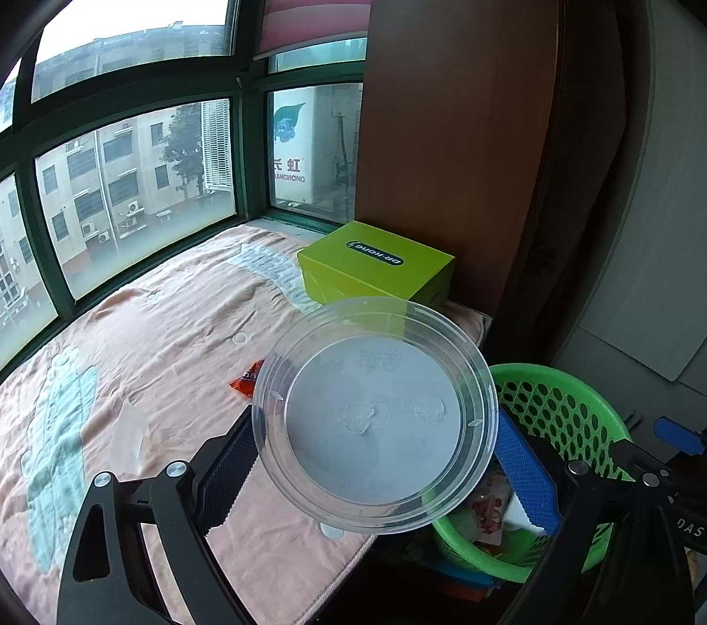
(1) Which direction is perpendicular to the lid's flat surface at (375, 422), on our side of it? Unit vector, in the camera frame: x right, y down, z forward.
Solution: [-0.07, -0.36, -0.93]
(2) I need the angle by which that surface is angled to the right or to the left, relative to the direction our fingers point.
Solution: 1° left.
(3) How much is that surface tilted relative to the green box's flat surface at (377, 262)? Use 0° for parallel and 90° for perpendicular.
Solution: 25°.
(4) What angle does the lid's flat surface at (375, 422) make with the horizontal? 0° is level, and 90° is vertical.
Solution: 31°.
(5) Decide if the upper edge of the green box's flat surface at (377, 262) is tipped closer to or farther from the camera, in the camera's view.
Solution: Farther.
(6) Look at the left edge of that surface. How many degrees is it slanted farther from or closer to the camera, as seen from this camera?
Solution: 2° farther.
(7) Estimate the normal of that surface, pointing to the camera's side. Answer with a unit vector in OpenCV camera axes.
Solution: [-0.08, -0.73, -0.68]
